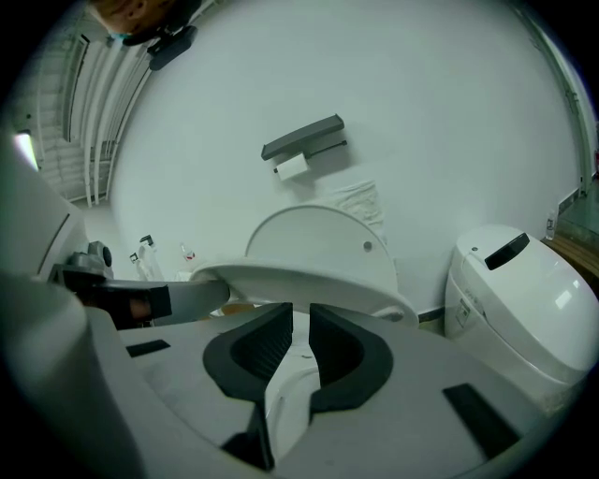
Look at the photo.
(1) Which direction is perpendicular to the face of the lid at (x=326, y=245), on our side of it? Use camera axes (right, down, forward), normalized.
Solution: [-0.34, 0.23, -0.91]
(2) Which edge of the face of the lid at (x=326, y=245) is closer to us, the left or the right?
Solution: The right edge.
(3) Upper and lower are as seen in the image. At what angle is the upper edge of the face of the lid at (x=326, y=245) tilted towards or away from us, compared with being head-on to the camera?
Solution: Towards us by 16 deg.
